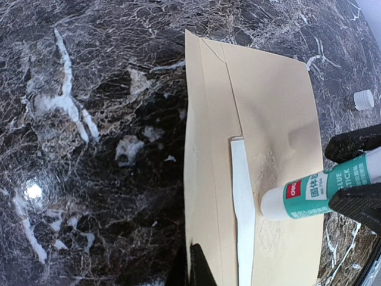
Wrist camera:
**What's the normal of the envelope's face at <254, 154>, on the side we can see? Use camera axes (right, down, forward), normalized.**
x=0.37, y=-0.09, z=-0.92

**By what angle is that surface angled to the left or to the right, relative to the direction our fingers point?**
24 degrees right

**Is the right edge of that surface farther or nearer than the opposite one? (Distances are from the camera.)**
Farther

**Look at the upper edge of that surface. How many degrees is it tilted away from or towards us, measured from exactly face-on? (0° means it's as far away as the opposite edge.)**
3 degrees away

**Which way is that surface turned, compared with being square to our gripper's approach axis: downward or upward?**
Up

